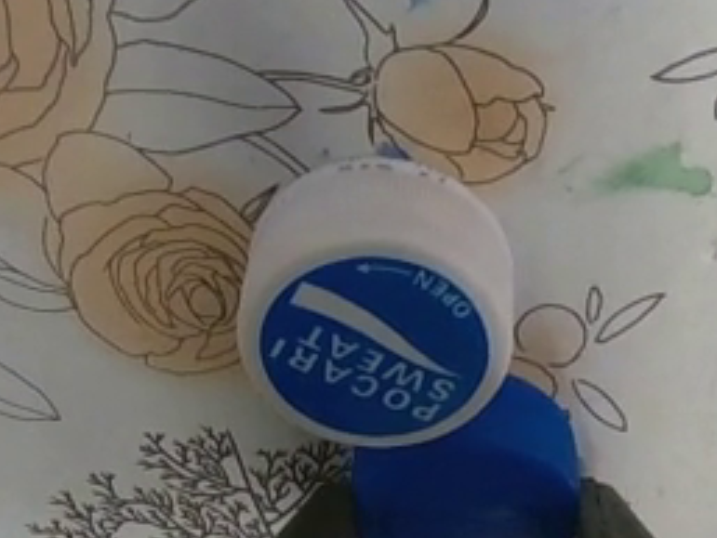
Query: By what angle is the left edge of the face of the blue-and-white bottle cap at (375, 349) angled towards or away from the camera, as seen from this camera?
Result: 4 degrees away
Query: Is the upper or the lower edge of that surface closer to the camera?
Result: upper
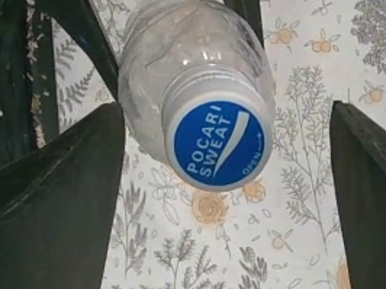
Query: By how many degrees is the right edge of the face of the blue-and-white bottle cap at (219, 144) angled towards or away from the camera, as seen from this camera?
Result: 8 degrees away
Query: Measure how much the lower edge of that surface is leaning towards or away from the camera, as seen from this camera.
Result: 26 degrees away
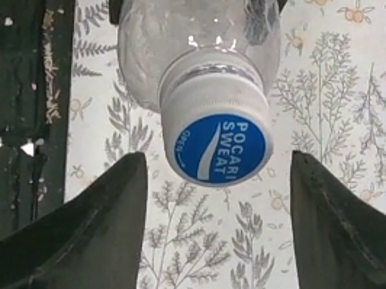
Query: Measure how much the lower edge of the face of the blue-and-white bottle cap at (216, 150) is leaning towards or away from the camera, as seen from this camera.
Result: 38 degrees away
